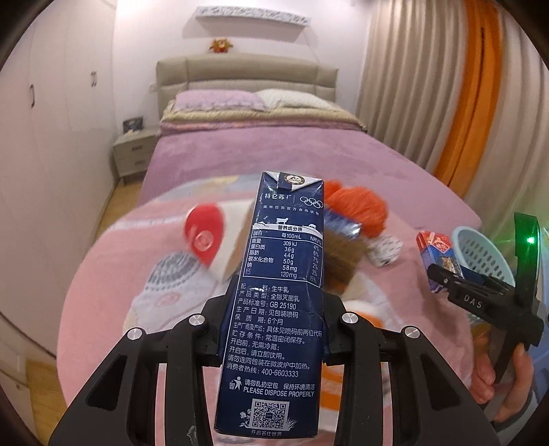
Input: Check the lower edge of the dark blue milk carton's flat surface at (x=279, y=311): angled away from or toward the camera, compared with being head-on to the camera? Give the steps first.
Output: Normal (right, down, forward): (0.02, -0.58, -0.82)
Result: toward the camera
